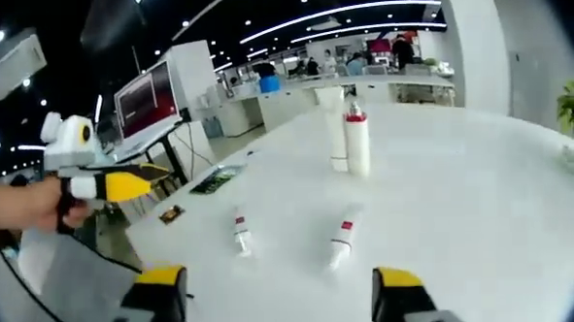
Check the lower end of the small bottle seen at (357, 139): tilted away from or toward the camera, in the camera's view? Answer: Away
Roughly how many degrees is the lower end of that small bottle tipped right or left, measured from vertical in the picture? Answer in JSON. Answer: {"direction": "right", "degrees": 4}
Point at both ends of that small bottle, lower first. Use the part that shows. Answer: (359, 177) and (353, 101)
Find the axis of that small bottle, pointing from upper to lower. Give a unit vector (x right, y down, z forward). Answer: x=0.19, y=0.91, z=0.37
